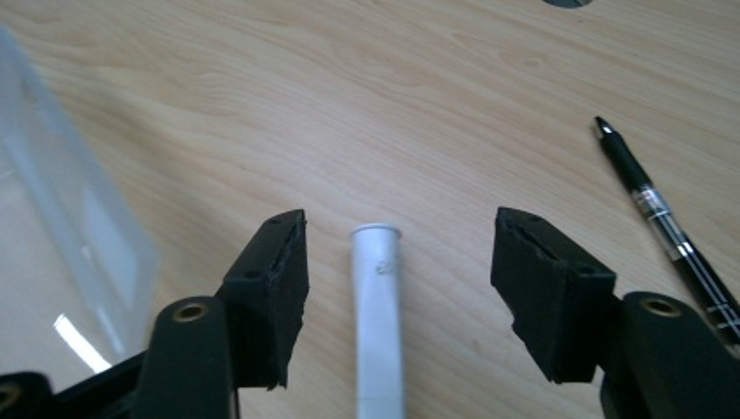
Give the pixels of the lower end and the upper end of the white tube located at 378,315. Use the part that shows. 380,418 and 376,224
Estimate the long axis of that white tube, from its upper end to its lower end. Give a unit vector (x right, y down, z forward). x=0.01, y=0.91, z=-0.42
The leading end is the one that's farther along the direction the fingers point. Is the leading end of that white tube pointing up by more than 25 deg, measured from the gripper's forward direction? yes
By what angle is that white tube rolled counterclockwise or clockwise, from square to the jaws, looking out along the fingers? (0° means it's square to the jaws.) 1 deg counterclockwise
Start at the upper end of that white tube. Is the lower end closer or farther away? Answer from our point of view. closer
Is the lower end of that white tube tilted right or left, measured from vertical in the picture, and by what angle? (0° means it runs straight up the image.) 1 deg right
